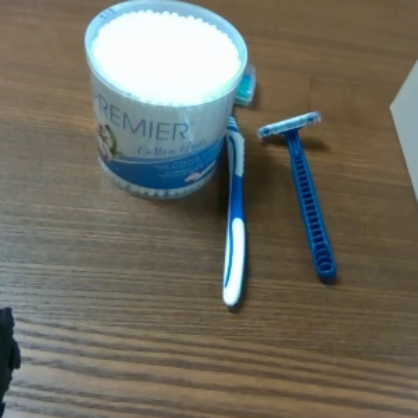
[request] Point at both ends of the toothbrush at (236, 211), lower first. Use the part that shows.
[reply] (235, 307) and (236, 117)
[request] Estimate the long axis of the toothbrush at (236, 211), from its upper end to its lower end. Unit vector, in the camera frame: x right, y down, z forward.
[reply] [-0.04, 0.84, -0.55]
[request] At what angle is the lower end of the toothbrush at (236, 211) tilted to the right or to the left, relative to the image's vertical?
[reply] Left by 1°.
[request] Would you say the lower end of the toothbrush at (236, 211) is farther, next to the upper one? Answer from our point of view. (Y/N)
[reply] N
